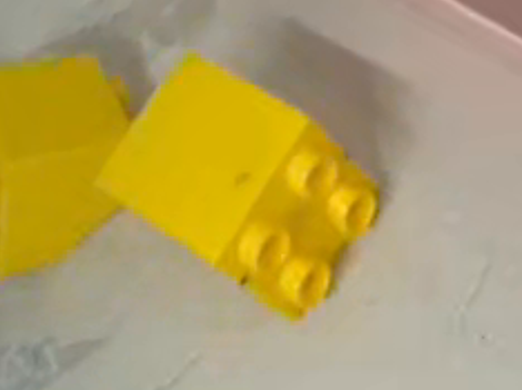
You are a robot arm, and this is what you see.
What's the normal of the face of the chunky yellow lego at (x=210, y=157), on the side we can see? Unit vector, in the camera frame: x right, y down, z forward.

(-0.51, -0.42, -0.75)

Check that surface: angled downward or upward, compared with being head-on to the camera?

up

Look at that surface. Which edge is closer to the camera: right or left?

right

